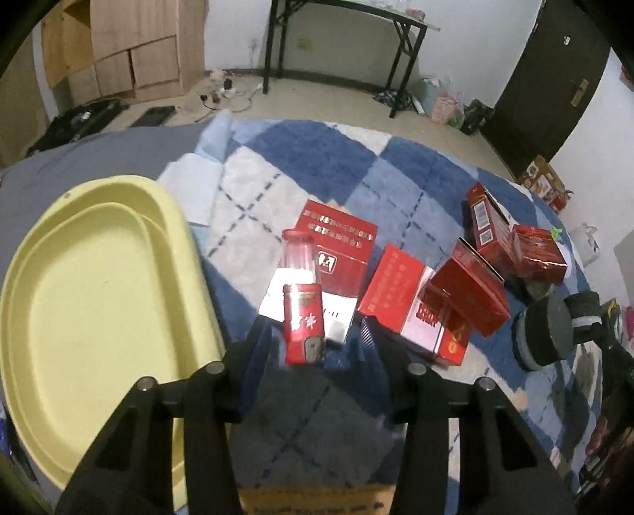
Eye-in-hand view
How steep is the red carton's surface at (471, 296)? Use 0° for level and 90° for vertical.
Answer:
68 degrees
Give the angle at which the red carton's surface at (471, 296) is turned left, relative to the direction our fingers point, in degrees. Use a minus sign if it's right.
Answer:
43
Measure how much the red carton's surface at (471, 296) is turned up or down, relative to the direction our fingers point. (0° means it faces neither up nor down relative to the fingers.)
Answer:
down by 12 degrees
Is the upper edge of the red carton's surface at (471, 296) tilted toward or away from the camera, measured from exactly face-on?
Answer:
toward
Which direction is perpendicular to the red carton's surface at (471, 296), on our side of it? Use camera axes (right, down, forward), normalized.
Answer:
x=-0.66, y=0.33, z=-0.68
